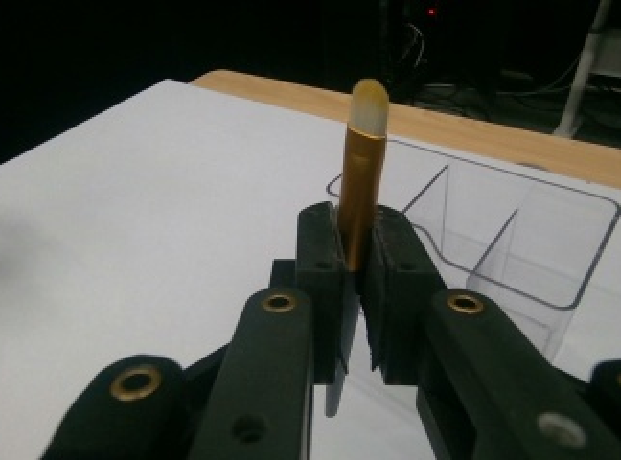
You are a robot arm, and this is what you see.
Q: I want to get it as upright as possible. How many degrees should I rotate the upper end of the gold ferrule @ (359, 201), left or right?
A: Turn it left by 11 deg
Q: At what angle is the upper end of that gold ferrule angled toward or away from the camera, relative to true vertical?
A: Away by 20 deg
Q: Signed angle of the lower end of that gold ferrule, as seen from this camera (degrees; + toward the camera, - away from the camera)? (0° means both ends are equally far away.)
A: -19
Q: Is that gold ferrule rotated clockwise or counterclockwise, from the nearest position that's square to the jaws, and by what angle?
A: Clockwise by 3 deg
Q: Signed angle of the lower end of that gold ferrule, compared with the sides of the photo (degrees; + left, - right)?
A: 6
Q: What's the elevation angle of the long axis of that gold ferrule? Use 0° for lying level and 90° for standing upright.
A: 68 deg
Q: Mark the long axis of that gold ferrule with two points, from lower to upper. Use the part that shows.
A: (352, 271) and (367, 129)
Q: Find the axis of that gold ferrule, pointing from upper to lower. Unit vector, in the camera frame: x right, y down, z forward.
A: (-0.05, 0.92, 0.40)
